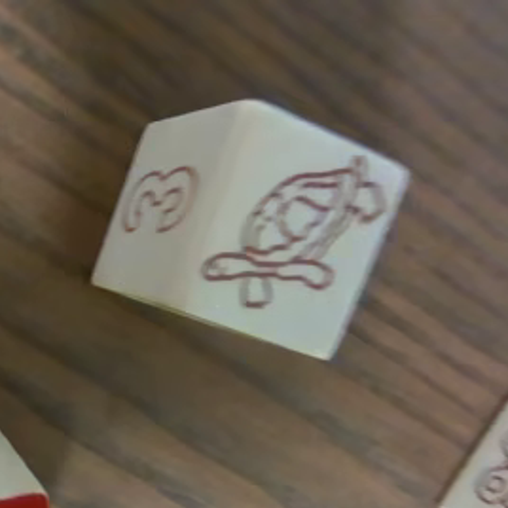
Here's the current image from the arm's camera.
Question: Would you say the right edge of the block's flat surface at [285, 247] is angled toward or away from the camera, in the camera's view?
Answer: away

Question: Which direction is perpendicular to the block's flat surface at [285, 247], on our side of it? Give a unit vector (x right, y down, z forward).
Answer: (0.59, 0.08, -0.80)

